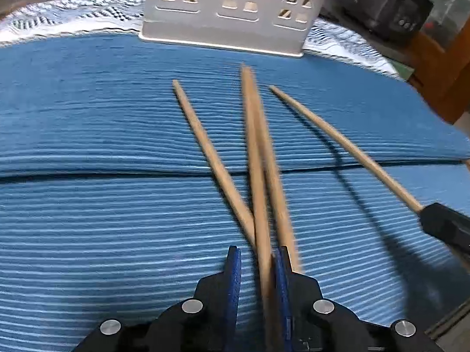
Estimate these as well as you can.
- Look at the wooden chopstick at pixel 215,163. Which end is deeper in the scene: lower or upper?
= Upper
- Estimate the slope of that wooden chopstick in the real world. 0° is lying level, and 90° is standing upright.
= 2°
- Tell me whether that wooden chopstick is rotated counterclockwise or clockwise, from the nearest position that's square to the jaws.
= Counterclockwise
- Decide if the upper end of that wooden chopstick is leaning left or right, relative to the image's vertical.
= Left
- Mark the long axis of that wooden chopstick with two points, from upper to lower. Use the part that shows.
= 173,80 and 260,246
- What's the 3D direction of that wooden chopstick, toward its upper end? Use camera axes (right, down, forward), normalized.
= (-0.44, -0.80, 0.41)
